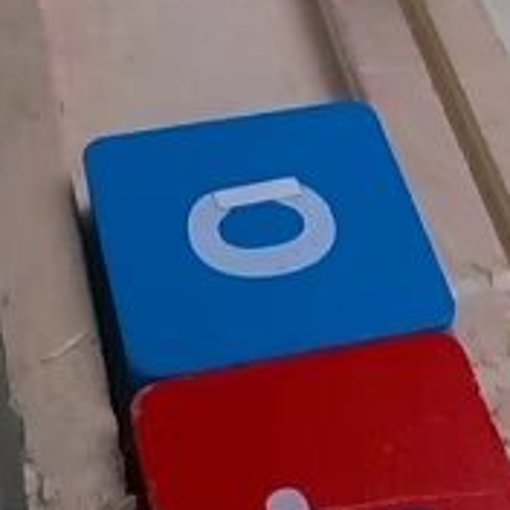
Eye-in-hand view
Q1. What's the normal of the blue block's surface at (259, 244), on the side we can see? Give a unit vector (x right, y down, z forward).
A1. [-0.02, -0.67, -0.74]

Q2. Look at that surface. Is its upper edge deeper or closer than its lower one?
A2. Deeper.

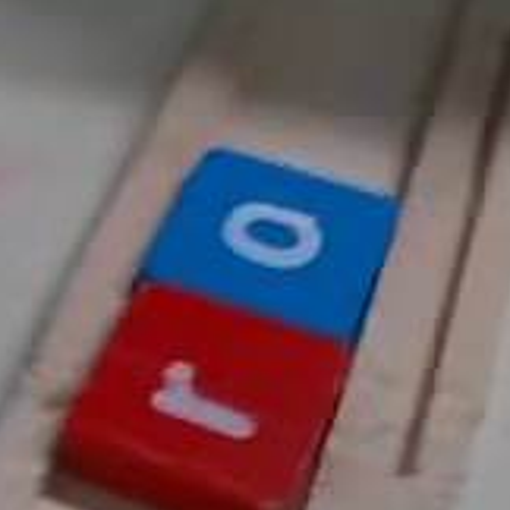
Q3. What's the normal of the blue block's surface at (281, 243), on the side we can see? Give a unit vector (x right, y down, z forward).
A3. [0.17, -0.70, -0.69]

